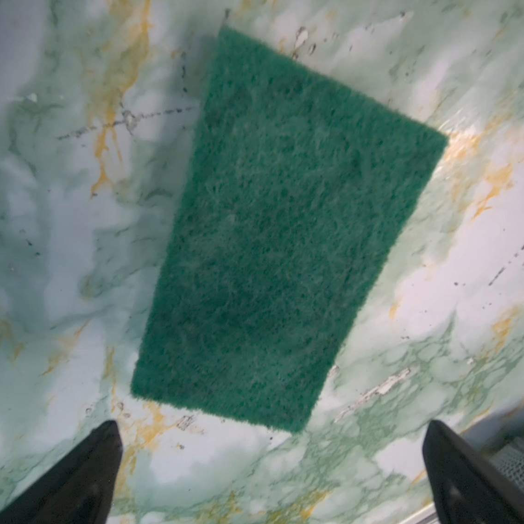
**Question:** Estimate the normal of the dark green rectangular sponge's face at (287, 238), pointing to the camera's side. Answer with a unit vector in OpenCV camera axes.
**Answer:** (0.06, 0.40, -0.91)

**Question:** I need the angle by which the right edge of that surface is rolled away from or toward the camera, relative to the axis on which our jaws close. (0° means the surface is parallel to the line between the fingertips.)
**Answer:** Away from the camera by 4 degrees

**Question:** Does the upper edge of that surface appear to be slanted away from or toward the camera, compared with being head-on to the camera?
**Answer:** Toward the camera

